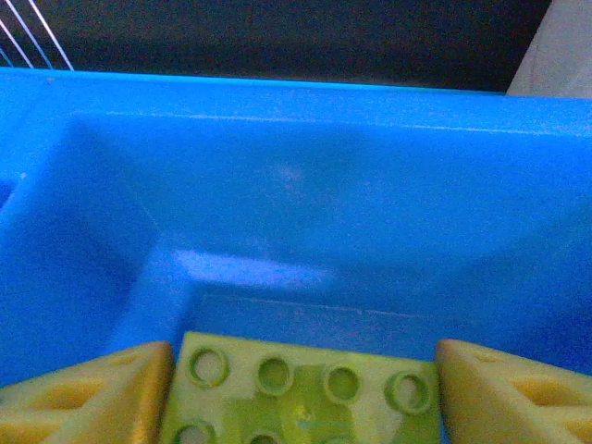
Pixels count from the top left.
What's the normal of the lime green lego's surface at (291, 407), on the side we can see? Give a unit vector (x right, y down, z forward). (0.01, -0.37, -0.93)
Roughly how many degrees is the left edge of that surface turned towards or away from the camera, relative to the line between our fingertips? Towards by 2°
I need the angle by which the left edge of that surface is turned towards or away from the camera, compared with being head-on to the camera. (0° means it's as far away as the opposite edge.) 0°
